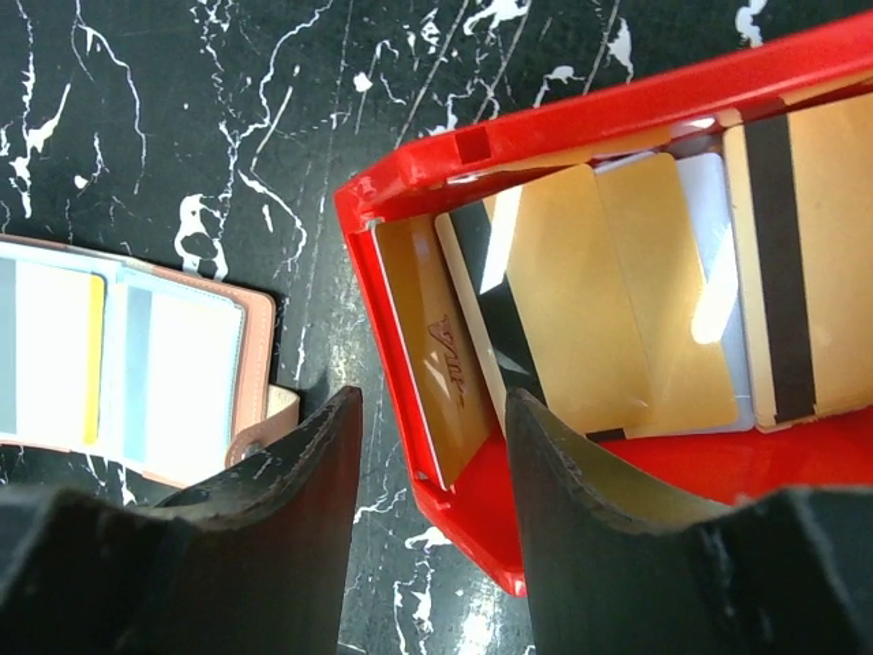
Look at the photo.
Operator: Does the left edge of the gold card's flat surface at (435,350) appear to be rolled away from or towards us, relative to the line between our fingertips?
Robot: Towards.
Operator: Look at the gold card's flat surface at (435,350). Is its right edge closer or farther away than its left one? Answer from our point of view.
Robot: Farther away.
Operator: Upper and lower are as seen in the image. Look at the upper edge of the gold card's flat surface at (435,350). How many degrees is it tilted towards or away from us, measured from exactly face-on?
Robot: Away by 6 degrees.
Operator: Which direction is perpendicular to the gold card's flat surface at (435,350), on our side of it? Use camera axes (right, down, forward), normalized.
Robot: (0.81, -0.09, -0.58)
